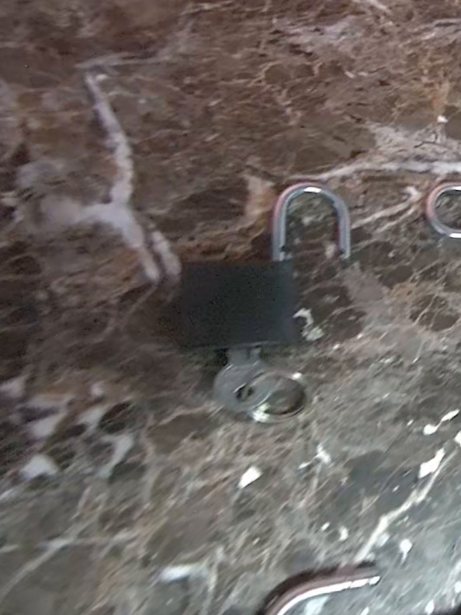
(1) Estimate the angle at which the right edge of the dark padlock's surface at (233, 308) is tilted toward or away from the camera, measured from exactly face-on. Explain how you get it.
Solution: Normal (right, down, forward): (-0.01, -0.13, -0.99)
Result: 0 deg.
